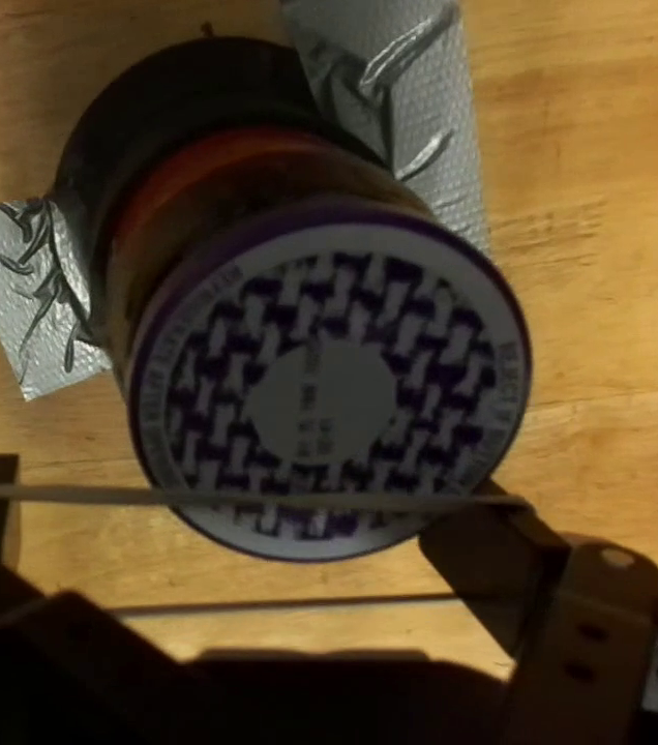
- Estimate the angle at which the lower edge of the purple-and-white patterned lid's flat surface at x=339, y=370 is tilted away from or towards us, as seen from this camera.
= 28° away
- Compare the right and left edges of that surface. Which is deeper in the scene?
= Right
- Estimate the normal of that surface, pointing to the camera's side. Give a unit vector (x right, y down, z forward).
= x=0.24, y=0.46, z=-0.85
